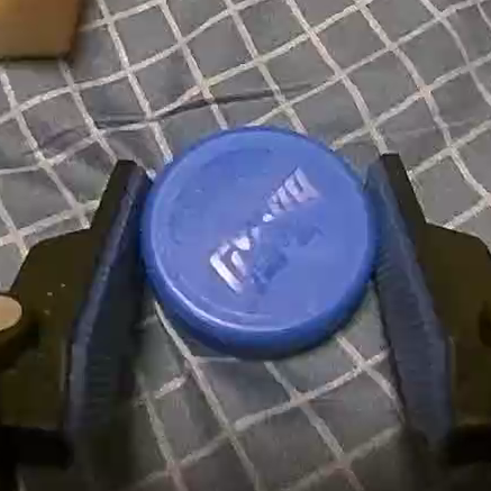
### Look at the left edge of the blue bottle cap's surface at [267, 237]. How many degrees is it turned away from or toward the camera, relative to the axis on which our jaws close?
toward by 1 deg

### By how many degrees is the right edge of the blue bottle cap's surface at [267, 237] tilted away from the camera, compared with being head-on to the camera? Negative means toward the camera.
2

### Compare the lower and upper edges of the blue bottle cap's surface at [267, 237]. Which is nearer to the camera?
lower

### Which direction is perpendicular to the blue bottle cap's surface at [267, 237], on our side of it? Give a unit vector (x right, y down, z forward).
[0.01, -0.26, -0.96]

